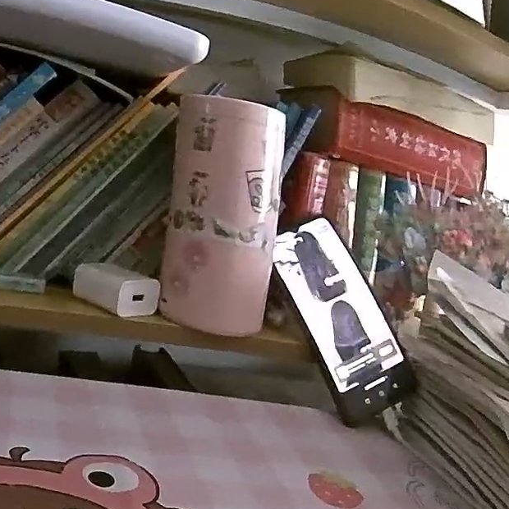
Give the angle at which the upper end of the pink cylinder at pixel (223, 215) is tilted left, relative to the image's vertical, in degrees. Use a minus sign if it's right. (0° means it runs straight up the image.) -5
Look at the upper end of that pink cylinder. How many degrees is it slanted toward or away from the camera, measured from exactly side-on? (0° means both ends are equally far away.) 4 degrees toward
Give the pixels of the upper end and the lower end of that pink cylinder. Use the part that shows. (228, 97) and (209, 333)
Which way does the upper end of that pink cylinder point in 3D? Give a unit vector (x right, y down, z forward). x=0.15, y=-0.98, z=-0.12
